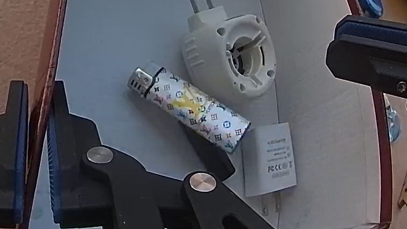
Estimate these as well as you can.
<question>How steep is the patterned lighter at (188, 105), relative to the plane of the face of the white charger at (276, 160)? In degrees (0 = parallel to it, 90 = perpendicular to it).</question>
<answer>7°</answer>
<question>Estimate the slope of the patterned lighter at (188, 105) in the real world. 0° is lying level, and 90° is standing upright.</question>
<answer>11°</answer>
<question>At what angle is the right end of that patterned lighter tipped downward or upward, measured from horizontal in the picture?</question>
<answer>down by 34°</answer>
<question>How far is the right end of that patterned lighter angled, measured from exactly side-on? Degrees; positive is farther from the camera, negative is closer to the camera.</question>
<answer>1</answer>
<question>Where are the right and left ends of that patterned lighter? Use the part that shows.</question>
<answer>(240, 141) and (134, 69)</answer>
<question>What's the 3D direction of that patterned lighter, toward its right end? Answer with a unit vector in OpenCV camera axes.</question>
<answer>[0.82, 0.56, 0.06]</answer>
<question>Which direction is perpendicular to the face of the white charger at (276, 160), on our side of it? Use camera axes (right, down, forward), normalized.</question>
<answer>[0.41, -0.28, -0.87]</answer>
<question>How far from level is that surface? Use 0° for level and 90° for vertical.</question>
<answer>4°</answer>
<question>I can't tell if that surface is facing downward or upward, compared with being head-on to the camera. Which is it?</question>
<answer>up</answer>
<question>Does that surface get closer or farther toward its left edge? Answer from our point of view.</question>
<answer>closer</answer>
